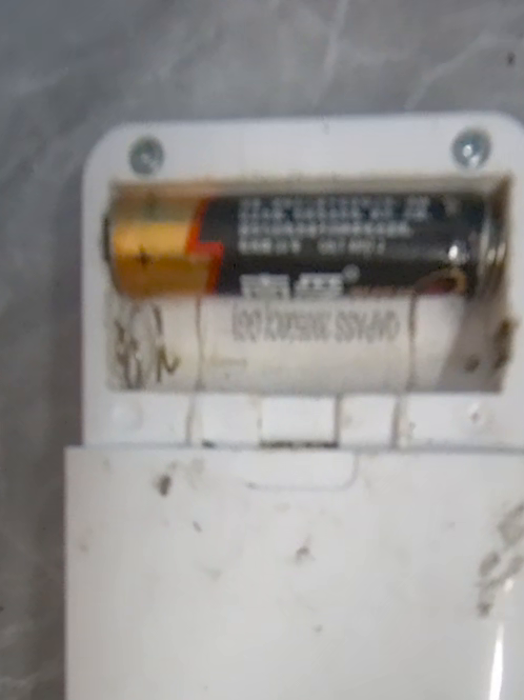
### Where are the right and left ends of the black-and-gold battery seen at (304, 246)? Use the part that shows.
(507, 244) and (104, 247)

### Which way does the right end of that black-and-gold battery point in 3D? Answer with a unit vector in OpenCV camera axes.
[0.99, -0.01, -0.10]

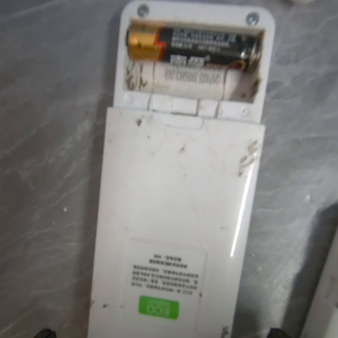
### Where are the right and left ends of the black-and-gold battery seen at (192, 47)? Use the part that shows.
(260, 55) and (126, 40)

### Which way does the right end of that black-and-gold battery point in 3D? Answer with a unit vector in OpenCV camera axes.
[0.98, 0.15, -0.09]

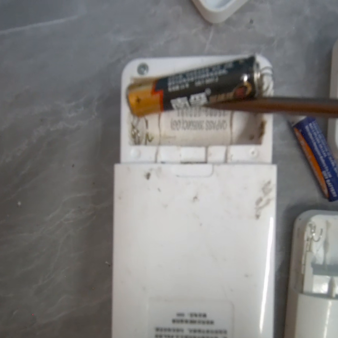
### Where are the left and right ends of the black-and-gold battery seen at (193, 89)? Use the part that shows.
(128, 103) and (260, 75)

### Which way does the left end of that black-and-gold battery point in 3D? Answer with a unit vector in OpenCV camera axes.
[-0.96, 0.15, 0.24]

